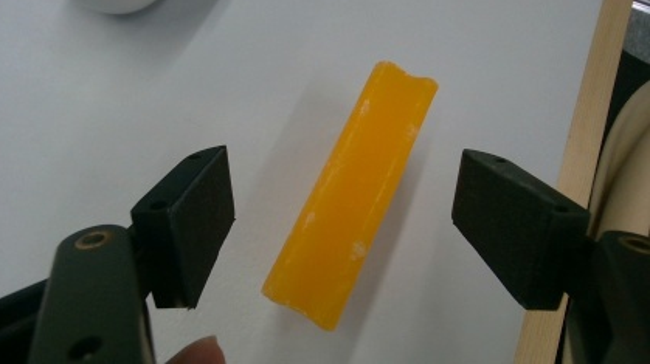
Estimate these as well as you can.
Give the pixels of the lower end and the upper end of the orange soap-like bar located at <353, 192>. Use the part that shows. <297, 314> and <408, 69>
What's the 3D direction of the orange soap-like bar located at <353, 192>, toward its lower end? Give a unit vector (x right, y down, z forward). [-0.42, 0.86, -0.28]
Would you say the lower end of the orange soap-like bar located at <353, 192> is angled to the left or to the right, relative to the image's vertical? Left
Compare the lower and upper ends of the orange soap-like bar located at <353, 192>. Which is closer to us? Lower
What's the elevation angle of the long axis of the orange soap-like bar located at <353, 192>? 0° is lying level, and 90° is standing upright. 2°
